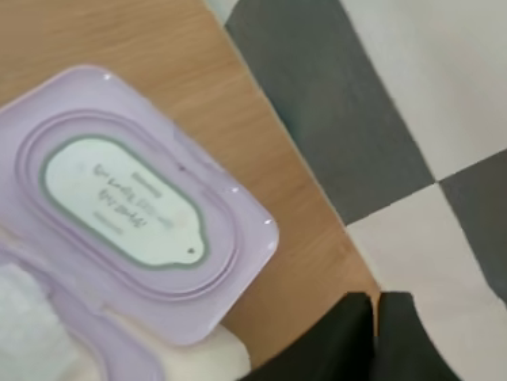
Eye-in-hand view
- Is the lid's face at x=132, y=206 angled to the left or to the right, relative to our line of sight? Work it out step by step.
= Normal (right, down, forward): x=0.35, y=-0.25, z=-0.90
Result: Right
